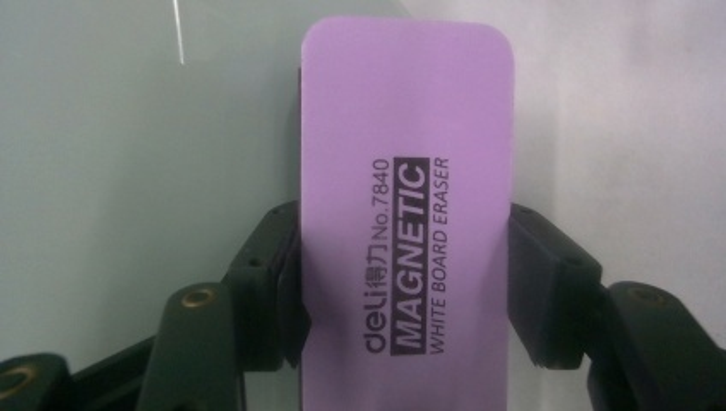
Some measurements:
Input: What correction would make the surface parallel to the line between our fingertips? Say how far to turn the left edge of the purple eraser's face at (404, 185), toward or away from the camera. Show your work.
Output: Normal (right, down, forward): x=-0.01, y=0.09, z=-1.00
Line between the fingertips: x=1.00, y=0.00, z=0.00
Result: turn it 1 degree toward the camera
